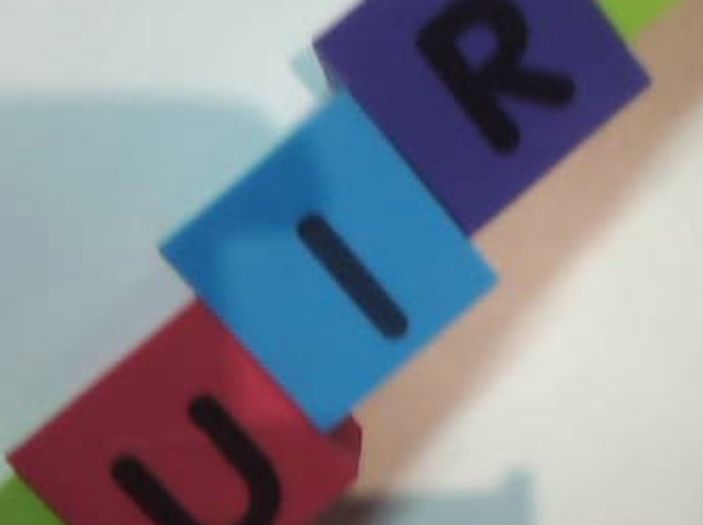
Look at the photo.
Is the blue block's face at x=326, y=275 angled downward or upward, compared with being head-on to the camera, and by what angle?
4° downward.

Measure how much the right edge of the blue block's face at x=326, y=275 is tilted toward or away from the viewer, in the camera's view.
3° toward the viewer.

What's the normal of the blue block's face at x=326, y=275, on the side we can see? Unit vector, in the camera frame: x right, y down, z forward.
x=-0.02, y=0.06, z=-1.00

